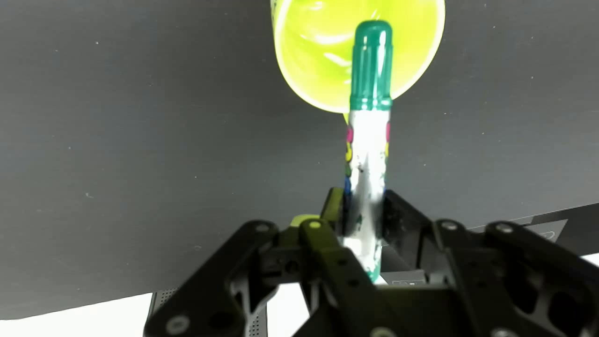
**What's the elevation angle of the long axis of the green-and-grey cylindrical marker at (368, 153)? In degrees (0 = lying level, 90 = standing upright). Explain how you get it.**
Ends: lower (359, 279); upper (377, 20)
Axis, upper to lower (right, down, forward): (-0.02, 0.97, 0.24)
Up: (0.11, 0.66, -0.74)
Result: 28 degrees.

